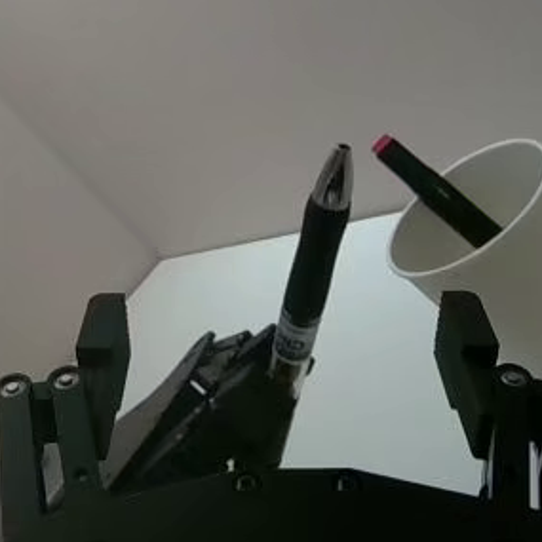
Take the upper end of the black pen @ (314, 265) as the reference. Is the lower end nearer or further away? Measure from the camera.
further away
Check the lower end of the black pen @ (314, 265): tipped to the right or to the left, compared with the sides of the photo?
left
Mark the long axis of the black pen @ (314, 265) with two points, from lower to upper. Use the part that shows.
(283, 389) and (344, 144)
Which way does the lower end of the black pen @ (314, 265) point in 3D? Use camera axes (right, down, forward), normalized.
(-0.17, 0.77, 0.62)
